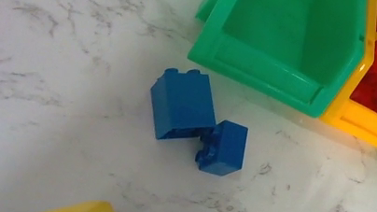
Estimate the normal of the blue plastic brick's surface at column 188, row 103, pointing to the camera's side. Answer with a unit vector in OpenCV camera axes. x=0.35, y=-0.31, z=-0.88
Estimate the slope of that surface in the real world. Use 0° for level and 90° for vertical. 1 degree.
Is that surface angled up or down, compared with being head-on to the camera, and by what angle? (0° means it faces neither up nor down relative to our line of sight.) 20 degrees up.
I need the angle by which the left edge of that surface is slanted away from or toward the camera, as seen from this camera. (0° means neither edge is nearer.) 22 degrees toward the camera.
